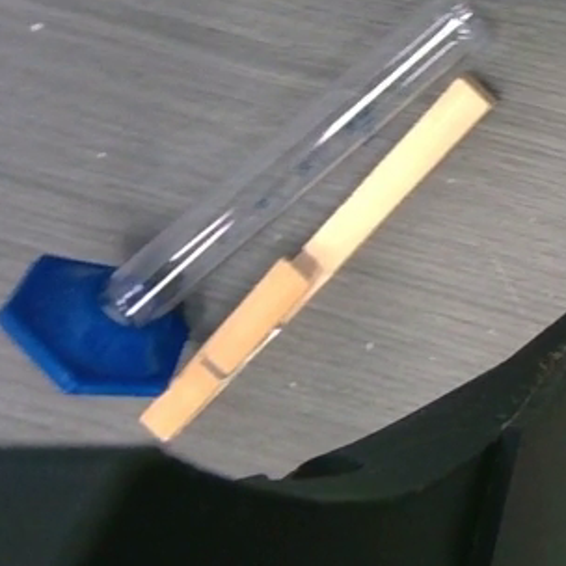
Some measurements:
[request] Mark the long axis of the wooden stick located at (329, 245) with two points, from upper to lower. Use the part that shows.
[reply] (482, 86) and (150, 433)
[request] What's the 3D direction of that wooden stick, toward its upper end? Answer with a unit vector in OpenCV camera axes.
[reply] (0.54, -0.65, -0.53)
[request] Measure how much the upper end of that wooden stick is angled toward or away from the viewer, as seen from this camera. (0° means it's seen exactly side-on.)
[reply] 31° toward
